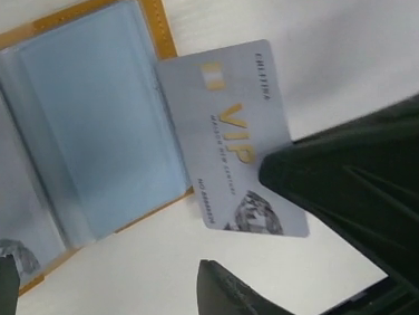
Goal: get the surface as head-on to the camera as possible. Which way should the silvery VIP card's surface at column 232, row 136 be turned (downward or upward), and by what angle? turn it upward by 24 degrees
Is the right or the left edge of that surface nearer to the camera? the right edge
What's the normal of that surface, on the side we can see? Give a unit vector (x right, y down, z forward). [-0.54, 0.38, -0.75]
